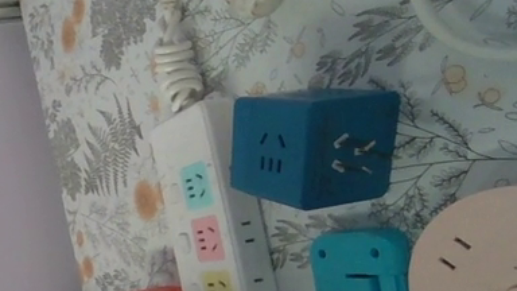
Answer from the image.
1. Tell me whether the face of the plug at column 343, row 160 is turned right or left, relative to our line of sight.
Right
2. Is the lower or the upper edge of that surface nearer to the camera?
Upper
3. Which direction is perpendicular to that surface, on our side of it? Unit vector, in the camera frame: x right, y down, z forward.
(0.62, 0.13, -0.77)
